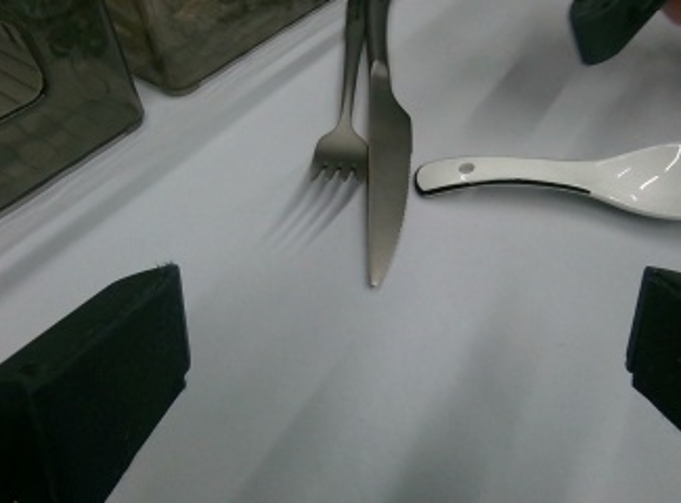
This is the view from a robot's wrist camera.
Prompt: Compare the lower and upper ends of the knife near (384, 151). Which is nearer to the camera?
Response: the lower end

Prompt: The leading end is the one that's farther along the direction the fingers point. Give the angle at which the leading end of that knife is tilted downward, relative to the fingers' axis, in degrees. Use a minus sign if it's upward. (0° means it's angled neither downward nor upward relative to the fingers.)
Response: -37

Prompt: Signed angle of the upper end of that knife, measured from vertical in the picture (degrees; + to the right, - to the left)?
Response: -2

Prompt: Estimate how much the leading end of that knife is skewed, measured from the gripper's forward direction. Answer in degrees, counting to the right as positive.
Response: 0

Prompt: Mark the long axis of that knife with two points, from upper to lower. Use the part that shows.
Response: (379, 0) and (389, 286)

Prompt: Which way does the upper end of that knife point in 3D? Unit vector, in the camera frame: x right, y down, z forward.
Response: [0.03, -0.82, 0.57]

